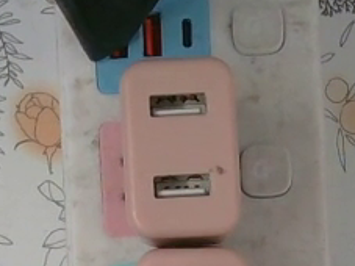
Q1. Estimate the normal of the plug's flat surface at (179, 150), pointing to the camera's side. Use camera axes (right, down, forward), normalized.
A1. [-0.10, -0.21, -0.97]

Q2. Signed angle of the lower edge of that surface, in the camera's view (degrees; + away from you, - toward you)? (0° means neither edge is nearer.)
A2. -11

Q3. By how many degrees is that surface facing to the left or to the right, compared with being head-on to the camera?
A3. 5 degrees to the left

